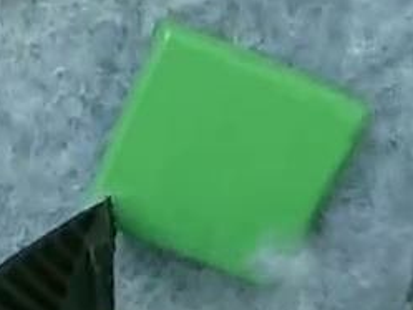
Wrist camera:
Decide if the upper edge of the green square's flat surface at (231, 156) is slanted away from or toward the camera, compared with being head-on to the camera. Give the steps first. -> Normal (right, down, forward): (-0.04, 0.33, -0.94)
Result: toward
